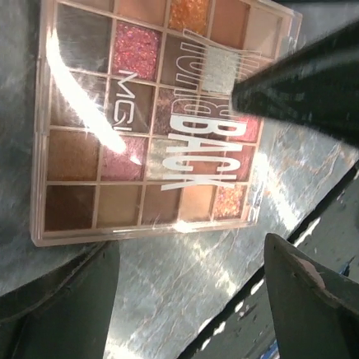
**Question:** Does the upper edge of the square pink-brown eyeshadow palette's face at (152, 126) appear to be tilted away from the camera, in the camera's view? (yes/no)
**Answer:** No

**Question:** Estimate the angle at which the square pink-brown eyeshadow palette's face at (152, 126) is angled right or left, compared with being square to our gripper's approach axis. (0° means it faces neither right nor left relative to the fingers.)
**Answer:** Right by 36 deg

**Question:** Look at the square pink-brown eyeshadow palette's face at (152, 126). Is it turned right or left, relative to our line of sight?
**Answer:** Right

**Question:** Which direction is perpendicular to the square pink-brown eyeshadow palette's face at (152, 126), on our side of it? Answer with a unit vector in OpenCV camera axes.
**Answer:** x=0.52, y=0.28, z=-0.81

